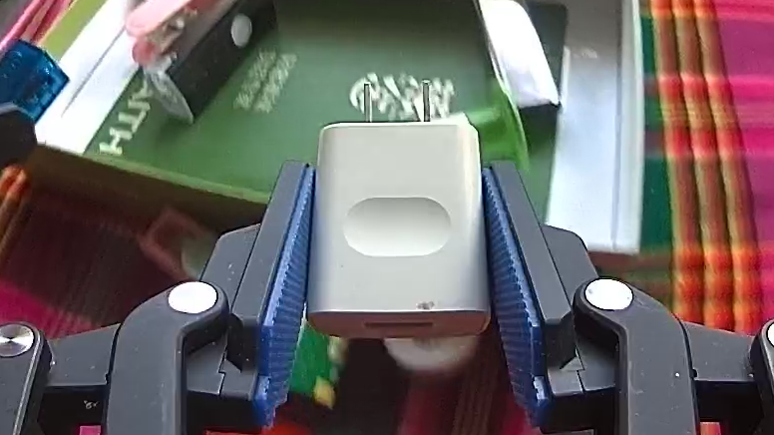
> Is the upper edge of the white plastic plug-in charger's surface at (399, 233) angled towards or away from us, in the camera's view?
Away
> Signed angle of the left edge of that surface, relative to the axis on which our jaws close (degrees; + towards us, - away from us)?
-3
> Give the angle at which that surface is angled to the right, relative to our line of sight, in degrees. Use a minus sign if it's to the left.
-2
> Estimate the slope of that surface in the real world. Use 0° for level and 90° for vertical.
11 degrees
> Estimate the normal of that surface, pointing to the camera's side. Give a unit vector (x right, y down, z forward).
[-0.05, -0.34, -0.94]
